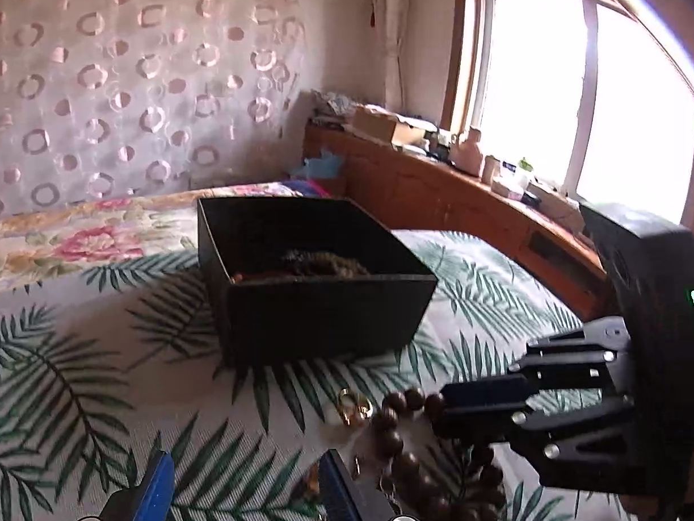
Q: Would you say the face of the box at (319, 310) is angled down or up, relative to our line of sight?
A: Down.
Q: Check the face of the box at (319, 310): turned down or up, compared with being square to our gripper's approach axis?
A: Down.
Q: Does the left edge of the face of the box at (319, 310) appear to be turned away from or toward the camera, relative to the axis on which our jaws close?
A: Toward.
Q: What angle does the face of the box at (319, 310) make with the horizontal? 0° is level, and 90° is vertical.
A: 89 degrees.
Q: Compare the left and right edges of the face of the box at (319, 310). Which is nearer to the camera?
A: Left.
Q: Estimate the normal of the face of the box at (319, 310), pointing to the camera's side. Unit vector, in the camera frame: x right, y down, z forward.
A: (0.43, 0.50, -0.75)
